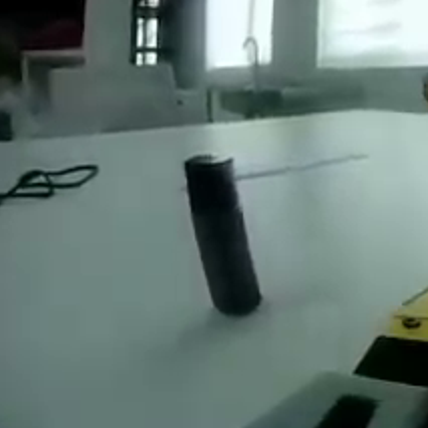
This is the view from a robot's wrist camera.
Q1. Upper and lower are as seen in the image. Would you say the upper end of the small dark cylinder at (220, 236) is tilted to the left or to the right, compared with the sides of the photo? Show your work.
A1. Ends: upper (207, 155); lower (240, 316)
Result: to the left

